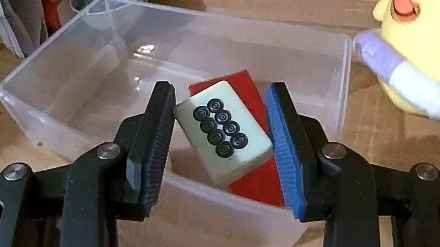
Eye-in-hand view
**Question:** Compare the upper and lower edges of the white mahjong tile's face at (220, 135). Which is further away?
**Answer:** the upper edge

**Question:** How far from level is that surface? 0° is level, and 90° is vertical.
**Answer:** 16°

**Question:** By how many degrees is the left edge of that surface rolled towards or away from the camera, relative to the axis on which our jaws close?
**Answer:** away from the camera by 3°

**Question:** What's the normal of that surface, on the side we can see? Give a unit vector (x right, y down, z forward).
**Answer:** (-0.03, -0.35, -0.94)

